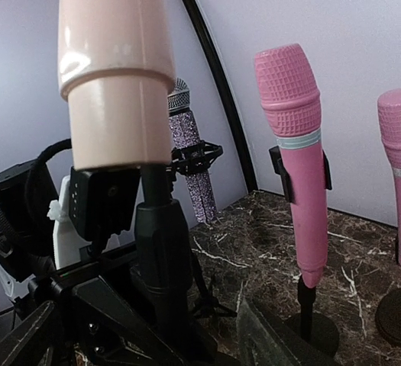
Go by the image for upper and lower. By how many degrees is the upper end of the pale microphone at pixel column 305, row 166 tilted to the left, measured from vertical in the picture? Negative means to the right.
9

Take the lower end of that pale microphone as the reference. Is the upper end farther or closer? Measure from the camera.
Closer.

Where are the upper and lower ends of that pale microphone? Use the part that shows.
column 276, row 48 and column 313, row 287

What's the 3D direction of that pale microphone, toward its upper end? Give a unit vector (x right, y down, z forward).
[-0.32, -0.83, -0.46]

